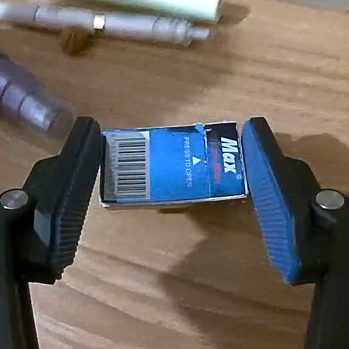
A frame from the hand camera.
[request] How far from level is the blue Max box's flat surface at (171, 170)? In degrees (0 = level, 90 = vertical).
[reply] 10°
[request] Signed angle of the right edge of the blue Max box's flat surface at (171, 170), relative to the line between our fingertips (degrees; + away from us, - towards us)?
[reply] 2
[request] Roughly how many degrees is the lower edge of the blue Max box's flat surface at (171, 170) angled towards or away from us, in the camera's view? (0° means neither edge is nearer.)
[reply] Towards by 16°
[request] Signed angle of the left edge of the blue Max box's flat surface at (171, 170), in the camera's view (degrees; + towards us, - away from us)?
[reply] 3
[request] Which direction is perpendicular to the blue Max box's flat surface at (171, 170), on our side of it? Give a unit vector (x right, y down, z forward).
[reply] (0.05, -0.27, -0.96)
